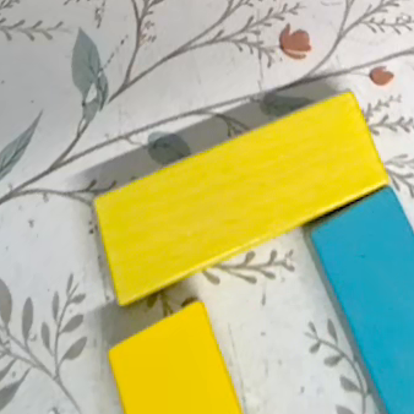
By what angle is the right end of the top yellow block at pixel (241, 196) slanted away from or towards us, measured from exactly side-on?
away by 5 degrees
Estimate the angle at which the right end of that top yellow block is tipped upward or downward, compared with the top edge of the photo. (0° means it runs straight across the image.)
up by 25 degrees
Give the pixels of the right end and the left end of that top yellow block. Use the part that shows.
(371, 135) and (105, 259)
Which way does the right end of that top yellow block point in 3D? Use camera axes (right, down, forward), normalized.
x=0.93, y=-0.37, z=0.04
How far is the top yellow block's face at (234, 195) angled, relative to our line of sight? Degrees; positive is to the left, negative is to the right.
-3
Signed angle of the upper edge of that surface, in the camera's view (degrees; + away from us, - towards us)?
5
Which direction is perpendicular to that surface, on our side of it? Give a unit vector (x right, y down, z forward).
x=0.01, y=-0.08, z=-1.00
